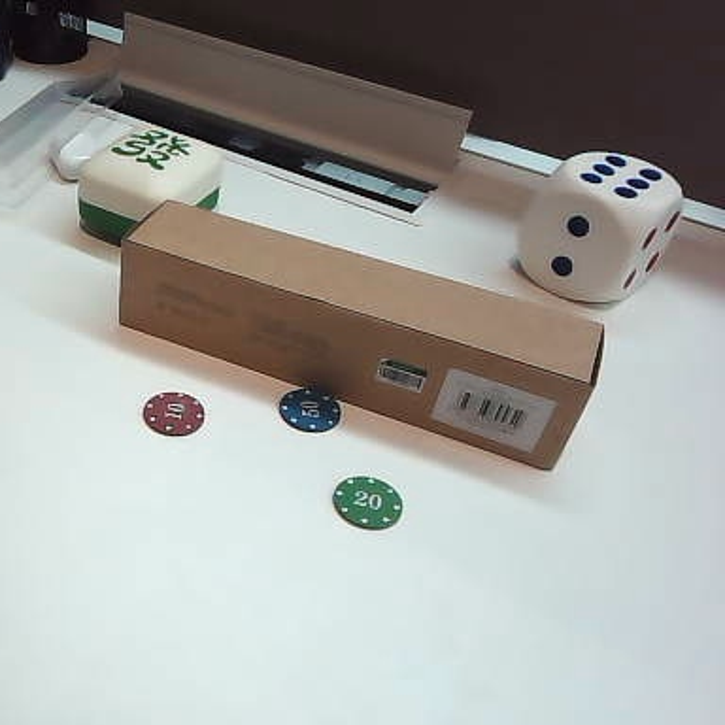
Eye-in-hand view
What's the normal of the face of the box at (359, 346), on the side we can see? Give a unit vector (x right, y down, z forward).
x=-0.27, y=0.51, z=-0.82
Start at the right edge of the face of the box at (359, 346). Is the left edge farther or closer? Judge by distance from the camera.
farther
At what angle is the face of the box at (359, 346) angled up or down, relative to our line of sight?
31 deg down
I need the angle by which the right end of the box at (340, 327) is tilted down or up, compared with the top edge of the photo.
19 deg down
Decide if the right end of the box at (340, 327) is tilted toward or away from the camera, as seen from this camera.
toward
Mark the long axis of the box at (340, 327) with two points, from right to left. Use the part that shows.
(582, 411) and (121, 251)
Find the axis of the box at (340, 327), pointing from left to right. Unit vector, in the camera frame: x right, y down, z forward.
x=0.93, y=0.35, z=-0.10
